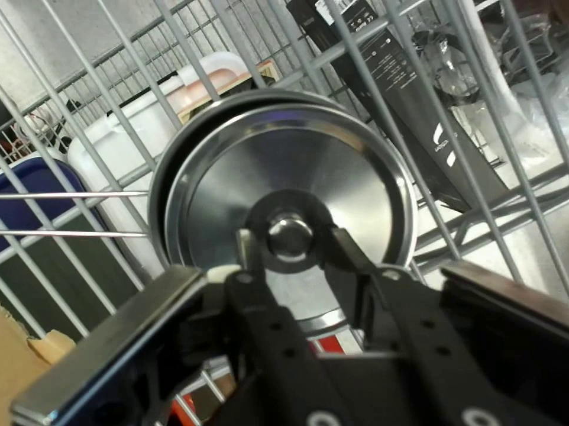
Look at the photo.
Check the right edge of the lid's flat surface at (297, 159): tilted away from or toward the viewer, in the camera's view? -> away
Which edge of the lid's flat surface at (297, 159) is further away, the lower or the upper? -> lower
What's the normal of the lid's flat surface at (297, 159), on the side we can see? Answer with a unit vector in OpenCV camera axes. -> x=0.16, y=0.26, z=-0.95
